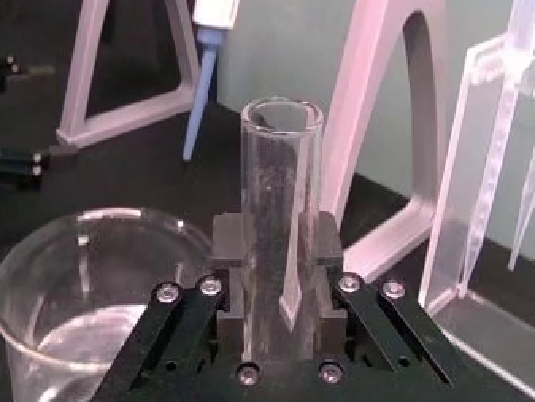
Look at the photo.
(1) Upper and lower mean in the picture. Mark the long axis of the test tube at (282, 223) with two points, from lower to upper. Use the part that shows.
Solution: (276, 361) and (287, 98)
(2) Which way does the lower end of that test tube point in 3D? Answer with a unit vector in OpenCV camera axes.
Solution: x=-0.04, y=0.89, z=0.45
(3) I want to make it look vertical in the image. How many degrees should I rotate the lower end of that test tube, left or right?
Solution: Turn it 2 degrees right
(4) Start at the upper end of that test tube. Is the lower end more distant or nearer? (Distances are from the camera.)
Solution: More distant
